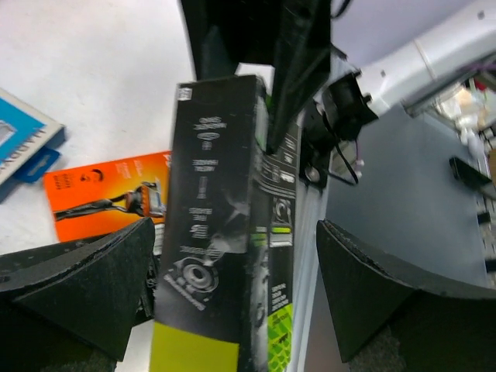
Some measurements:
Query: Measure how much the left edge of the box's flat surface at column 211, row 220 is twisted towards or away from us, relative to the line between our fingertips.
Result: 21 deg away from us
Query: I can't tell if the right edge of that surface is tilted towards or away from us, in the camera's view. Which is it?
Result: towards us
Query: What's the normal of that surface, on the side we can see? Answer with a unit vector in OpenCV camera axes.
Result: x=-0.37, y=-0.12, z=-0.92
